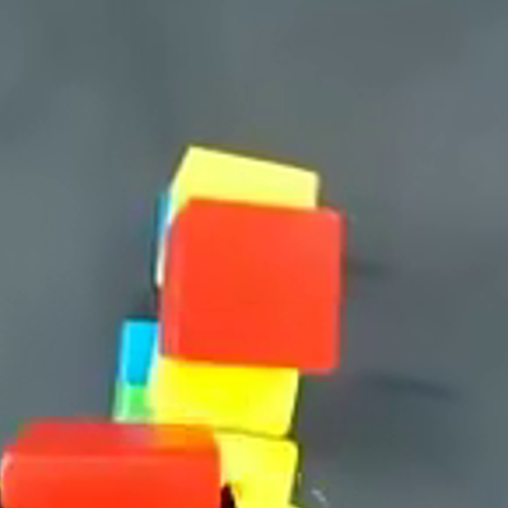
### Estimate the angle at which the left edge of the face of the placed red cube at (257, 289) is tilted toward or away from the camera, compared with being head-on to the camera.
Toward by 12 degrees.

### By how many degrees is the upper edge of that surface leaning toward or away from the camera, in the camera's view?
Away by 5 degrees.

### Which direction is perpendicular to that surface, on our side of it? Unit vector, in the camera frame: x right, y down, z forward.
x=0.19, y=-0.14, z=-0.97

